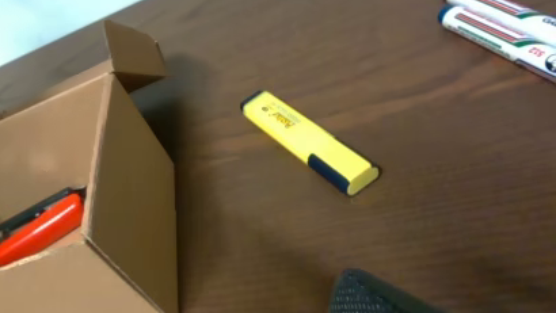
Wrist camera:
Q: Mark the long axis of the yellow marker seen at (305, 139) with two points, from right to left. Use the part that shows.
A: (368, 187) and (247, 96)
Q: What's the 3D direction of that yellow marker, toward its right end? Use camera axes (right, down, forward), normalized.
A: x=0.55, y=0.51, z=-0.66
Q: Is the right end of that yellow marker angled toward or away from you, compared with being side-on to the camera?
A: Toward.
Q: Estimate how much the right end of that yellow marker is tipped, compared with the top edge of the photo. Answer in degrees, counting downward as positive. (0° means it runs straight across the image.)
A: 37
